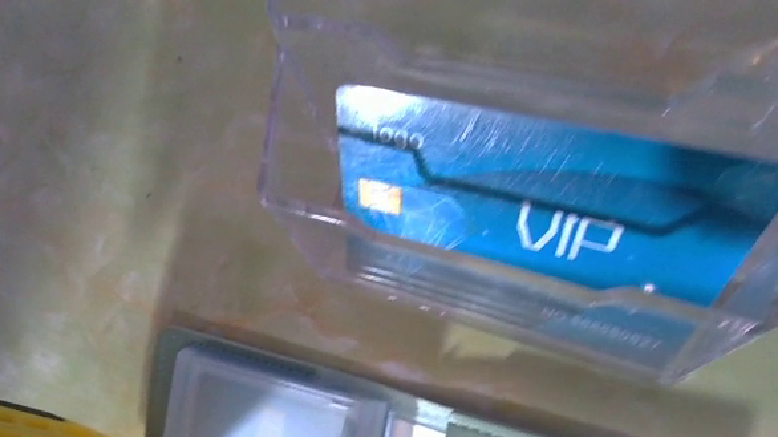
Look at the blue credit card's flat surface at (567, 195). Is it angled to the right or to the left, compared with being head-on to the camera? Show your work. Normal (right, down, forward): x=-0.39, y=0.52, z=-0.76
Result: left
